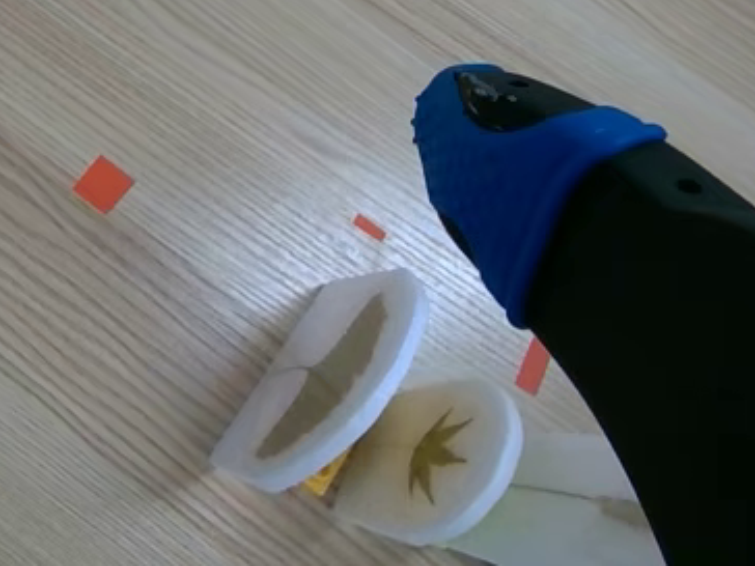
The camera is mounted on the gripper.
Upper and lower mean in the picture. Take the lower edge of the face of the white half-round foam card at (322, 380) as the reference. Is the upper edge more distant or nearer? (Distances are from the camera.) more distant
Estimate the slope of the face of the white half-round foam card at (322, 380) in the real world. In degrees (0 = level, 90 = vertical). 86°
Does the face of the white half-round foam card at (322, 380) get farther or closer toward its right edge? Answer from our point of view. closer
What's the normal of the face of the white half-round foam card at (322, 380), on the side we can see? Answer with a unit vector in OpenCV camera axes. (-0.71, -0.62, -0.32)
